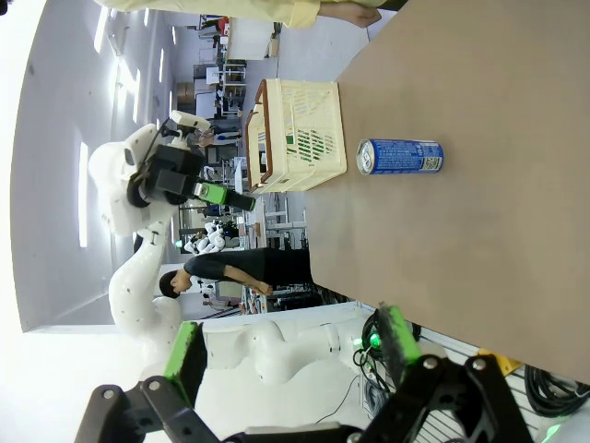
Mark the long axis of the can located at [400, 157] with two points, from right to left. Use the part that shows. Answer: [442, 160] and [357, 154]
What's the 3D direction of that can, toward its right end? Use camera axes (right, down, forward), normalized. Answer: [0.99, -0.02, 0.16]
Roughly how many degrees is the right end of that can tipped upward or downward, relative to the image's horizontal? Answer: down by 4°
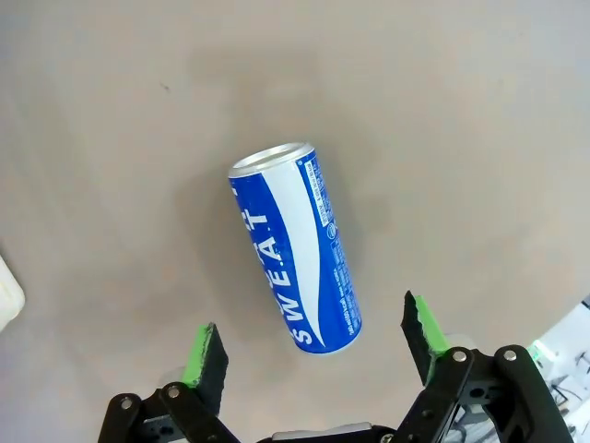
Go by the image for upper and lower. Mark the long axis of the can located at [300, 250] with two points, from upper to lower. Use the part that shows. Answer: [269, 148] and [331, 352]
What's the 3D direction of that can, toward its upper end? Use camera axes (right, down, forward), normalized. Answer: [-0.27, -0.90, -0.35]
